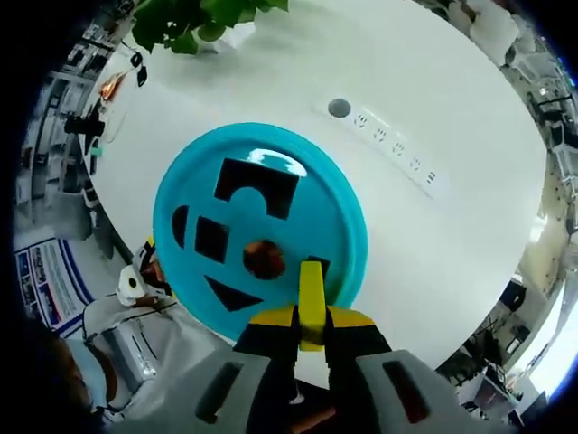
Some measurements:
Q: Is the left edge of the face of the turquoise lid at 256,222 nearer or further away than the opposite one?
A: further away
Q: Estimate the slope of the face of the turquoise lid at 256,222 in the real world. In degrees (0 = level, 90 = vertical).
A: 4 degrees
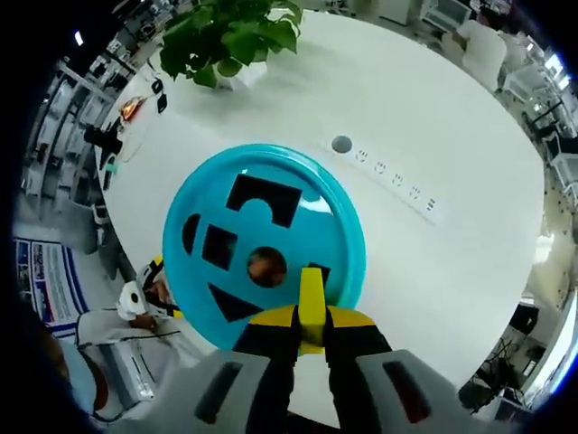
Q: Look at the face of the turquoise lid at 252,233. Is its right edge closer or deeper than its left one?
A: closer
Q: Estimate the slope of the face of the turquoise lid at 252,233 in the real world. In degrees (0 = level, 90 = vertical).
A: 1 degree
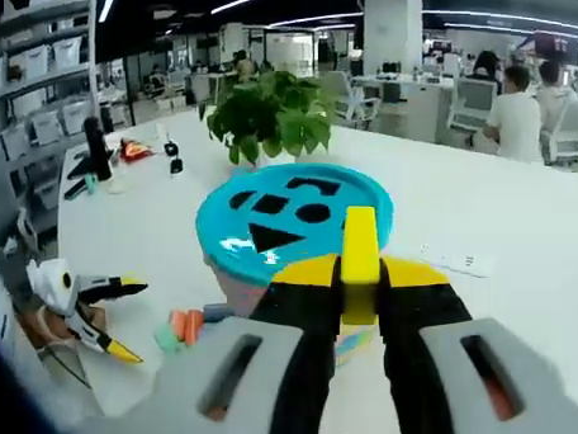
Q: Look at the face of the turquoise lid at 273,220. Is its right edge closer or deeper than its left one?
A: closer
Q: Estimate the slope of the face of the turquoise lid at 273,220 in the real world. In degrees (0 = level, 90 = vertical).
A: 1 degree
